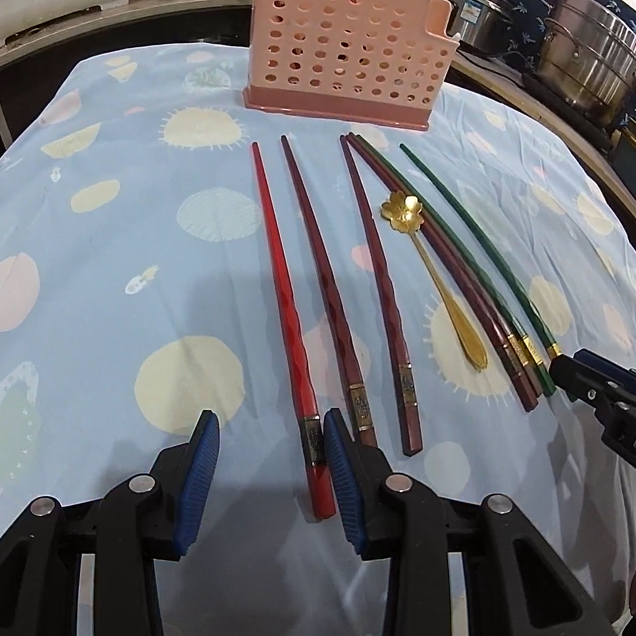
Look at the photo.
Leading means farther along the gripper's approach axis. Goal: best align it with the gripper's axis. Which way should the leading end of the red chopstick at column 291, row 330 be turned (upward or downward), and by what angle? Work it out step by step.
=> Ends: upper column 254, row 142; lower column 324, row 519
Axis, lower to upper (right, down, forward): [-0.20, -0.84, 0.50]
Fingers: [-0.14, -0.24, 0.96]
Result: Turn it 44 degrees down
